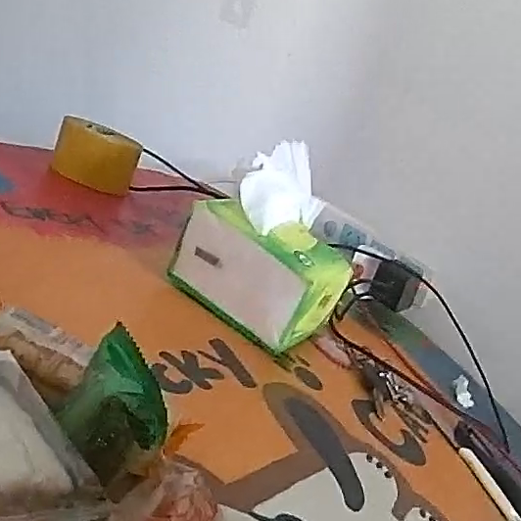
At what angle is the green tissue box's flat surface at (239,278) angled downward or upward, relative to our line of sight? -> 6° downward.
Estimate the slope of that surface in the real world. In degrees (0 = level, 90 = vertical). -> 88°.
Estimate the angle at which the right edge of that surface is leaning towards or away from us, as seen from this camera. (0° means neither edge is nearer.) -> 21° towards us.
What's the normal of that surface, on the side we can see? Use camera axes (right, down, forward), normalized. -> (-0.33, 0.08, -0.94)
